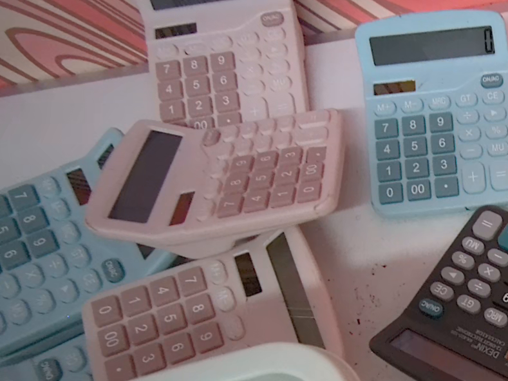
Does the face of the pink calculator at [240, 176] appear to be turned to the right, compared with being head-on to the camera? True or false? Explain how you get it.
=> Normal (right, down, forward): [-0.48, -0.74, -0.47]
Result: false
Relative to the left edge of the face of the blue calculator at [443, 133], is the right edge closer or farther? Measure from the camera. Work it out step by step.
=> Normal (right, down, forward): [-0.55, -0.44, -0.71]
Result: closer
